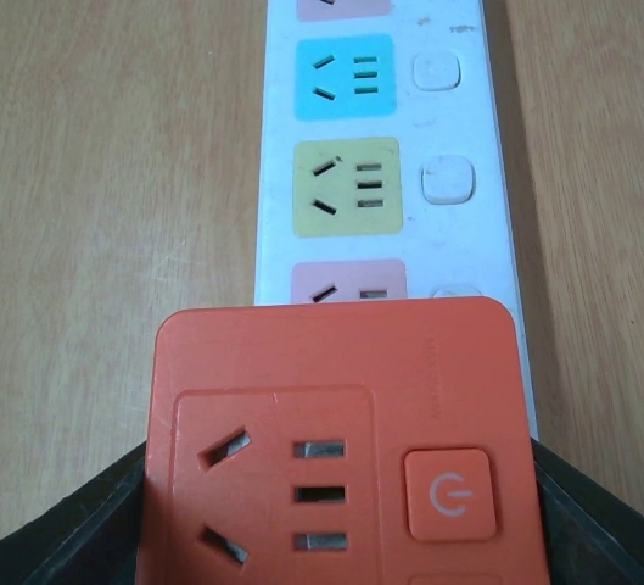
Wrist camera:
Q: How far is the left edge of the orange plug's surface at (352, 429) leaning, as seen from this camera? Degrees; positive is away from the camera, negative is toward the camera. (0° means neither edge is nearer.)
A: 2
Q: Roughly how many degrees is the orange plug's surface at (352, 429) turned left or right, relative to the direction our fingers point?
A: 4 degrees left
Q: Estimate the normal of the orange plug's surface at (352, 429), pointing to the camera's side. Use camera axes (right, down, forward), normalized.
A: (-0.09, -0.30, -0.95)
